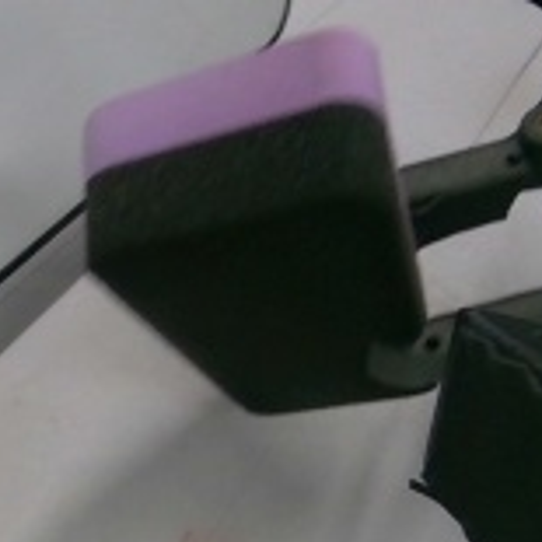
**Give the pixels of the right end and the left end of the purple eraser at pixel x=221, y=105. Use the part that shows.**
x=376, y=57 and x=78, y=148

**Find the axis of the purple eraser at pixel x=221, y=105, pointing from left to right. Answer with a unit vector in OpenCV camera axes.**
[0.96, -0.17, -0.22]

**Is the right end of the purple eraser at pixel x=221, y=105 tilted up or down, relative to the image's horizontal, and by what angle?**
17° up.

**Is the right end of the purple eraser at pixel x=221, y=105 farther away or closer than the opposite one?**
Closer.

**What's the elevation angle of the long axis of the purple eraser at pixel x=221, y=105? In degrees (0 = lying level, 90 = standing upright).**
41°.

